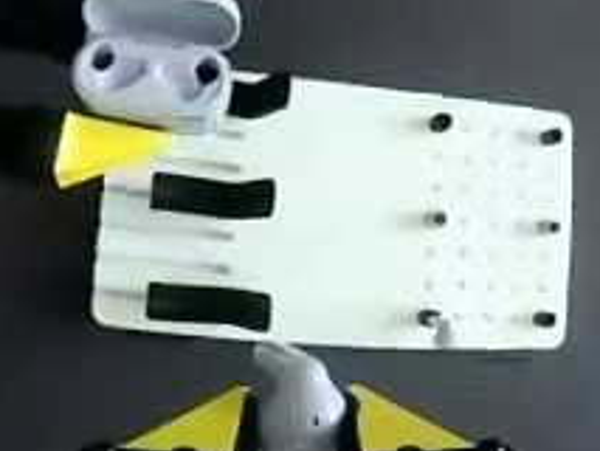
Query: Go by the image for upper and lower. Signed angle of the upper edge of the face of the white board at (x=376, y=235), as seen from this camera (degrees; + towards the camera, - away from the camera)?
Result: -3
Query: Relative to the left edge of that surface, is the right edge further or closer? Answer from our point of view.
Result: Further
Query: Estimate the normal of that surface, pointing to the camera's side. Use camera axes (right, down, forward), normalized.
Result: x=0.12, y=-0.06, z=-0.99
